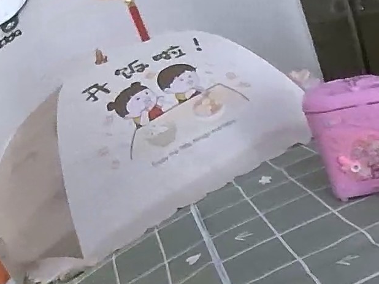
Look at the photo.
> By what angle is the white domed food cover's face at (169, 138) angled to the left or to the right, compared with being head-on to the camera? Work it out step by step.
Normal (right, down, forward): [0.05, -0.46, -0.89]
Result: 0 degrees
